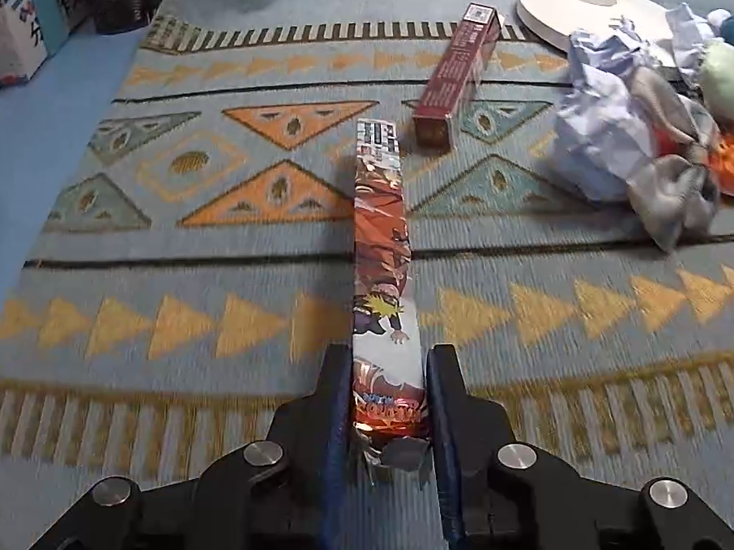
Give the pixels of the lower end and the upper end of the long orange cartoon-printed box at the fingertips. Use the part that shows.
(395, 469) and (373, 118)
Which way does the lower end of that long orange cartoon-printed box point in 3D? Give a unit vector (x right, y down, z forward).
(0.02, 0.67, -0.74)
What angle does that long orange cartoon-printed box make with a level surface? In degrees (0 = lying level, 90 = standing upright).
11 deg.
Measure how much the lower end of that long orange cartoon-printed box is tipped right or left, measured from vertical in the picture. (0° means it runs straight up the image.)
3 deg right.
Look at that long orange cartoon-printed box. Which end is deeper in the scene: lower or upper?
The upper end.
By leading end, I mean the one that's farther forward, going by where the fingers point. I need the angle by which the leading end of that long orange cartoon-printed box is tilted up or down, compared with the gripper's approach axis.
22 deg up.
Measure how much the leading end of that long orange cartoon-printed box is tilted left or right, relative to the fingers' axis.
2 deg left.
